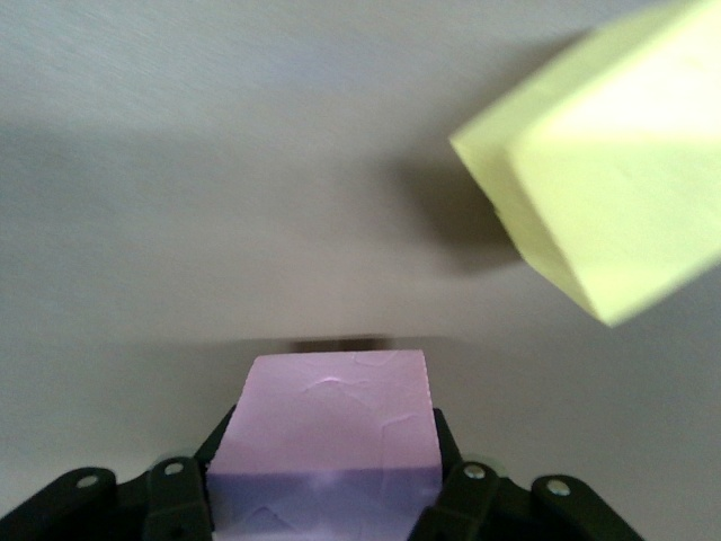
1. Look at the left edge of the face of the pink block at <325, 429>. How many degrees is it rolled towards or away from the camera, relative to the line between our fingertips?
2° away from the camera
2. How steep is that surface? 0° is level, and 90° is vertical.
89°
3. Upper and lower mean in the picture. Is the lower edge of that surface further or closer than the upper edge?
closer
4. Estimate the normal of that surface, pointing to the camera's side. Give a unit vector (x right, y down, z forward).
[-0.05, -0.94, -0.33]
